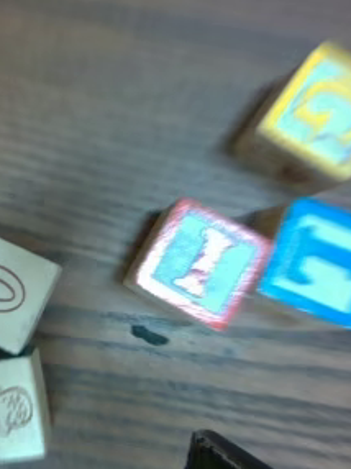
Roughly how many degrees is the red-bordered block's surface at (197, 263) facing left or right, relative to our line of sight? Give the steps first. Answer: Normal (right, down, forward): x=0.17, y=-0.10, z=-0.98
Result: right by 12°
